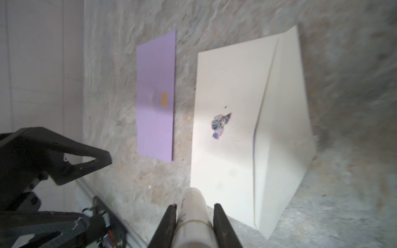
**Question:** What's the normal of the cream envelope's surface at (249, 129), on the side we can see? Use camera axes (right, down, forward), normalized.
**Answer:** (-0.52, -0.01, -0.85)

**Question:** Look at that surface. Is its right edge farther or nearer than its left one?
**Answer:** nearer

